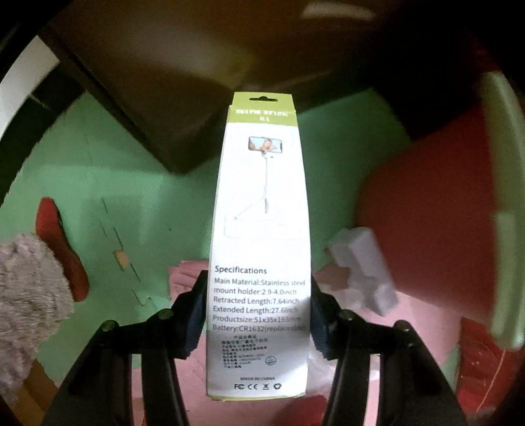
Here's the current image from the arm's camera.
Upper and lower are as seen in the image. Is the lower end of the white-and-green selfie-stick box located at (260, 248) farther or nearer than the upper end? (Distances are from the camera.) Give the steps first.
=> Ends: lower (256, 402); upper (263, 92)
Axis, upper to lower (right, down, forward): [-0.01, 0.92, -0.40]
Result: Nearer
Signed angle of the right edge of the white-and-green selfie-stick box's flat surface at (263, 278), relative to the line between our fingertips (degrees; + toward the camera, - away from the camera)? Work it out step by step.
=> Normal (right, down, forward): [0.09, -0.41, -0.91]
Line between the fingertips: [1.00, 0.01, 0.04]
Result: -3
